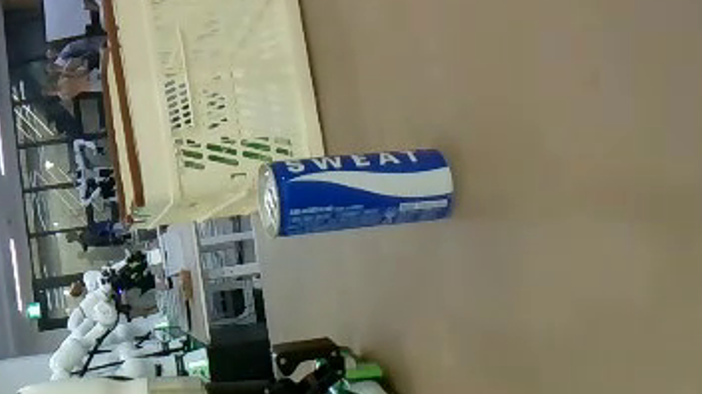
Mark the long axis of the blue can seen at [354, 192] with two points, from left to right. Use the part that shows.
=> [258, 204] and [451, 183]
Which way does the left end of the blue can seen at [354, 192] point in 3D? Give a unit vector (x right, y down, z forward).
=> (-0.94, 0.11, -0.31)
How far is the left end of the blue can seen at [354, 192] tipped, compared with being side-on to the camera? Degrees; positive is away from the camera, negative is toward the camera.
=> -19
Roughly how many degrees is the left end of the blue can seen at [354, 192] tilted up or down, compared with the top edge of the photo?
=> 6 degrees down
